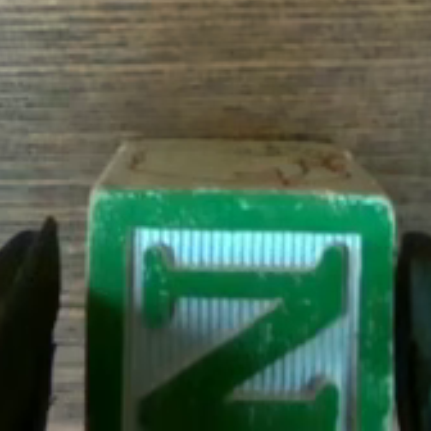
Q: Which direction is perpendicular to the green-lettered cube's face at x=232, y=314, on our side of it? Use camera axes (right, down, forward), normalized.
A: x=0.04, y=0.26, z=-0.97
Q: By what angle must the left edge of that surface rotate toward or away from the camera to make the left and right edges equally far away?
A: turn it 3° away from the camera
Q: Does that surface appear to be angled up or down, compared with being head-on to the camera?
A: down
